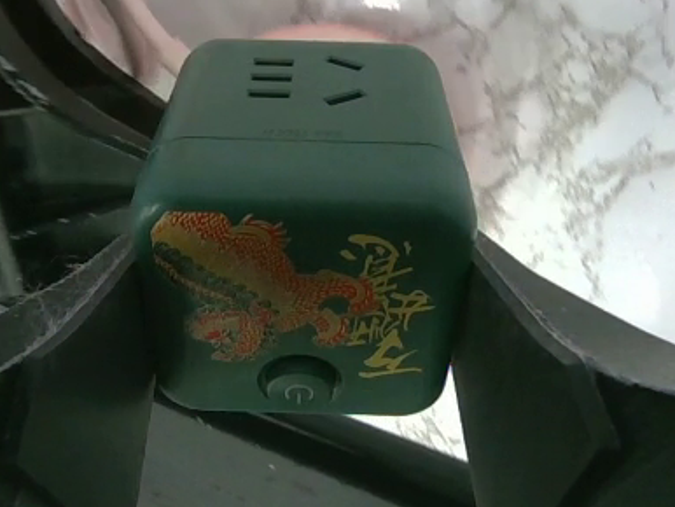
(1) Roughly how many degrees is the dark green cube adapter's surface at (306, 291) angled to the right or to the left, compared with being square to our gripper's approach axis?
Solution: 3° left.
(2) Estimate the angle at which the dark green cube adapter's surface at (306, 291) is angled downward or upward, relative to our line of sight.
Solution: 43° down.
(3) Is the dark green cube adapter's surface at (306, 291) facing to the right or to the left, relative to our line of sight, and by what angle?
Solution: 4° left.
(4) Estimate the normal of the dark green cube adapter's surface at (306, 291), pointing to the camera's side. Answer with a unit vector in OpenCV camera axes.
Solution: [-0.01, 0.64, -0.77]
